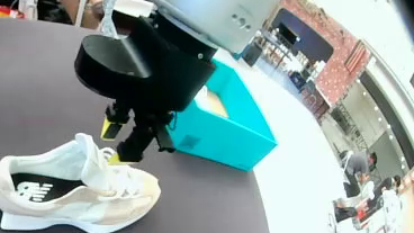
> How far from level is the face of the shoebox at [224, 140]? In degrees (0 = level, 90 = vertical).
89 deg
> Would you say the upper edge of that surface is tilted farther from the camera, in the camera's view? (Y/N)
N
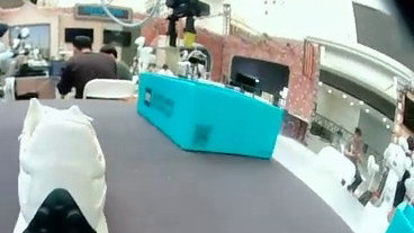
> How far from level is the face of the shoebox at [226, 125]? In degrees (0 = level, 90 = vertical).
89 deg
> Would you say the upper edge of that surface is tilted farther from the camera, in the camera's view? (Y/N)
N
